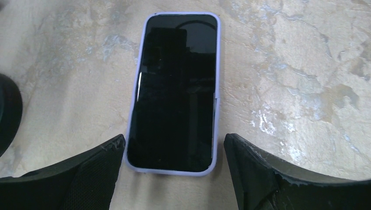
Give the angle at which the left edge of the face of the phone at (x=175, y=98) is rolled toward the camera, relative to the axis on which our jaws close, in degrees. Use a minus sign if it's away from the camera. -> -7
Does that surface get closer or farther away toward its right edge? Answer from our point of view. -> Closer.
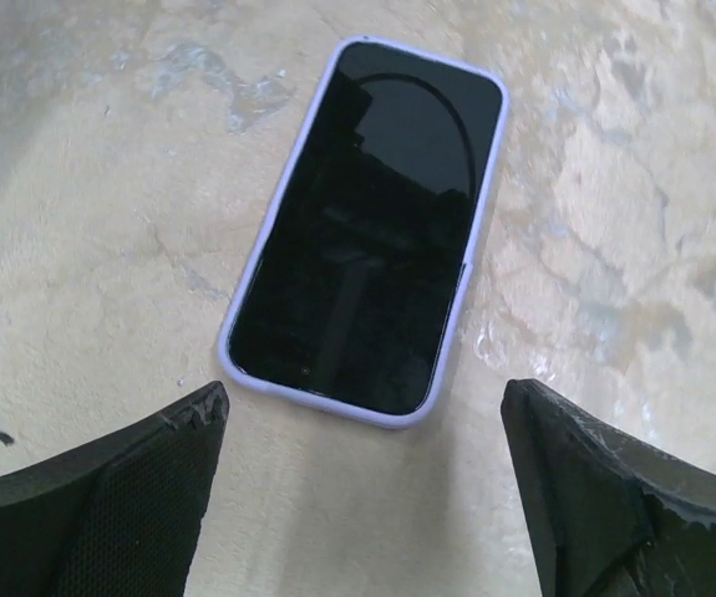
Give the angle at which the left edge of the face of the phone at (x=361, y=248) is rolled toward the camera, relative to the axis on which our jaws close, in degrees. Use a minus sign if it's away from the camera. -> 6
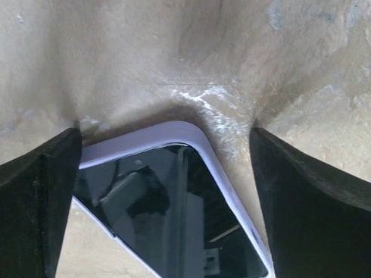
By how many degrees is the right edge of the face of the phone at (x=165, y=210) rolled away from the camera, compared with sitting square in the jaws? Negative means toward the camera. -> 0
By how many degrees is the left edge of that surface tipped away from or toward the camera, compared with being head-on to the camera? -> 0 deg.
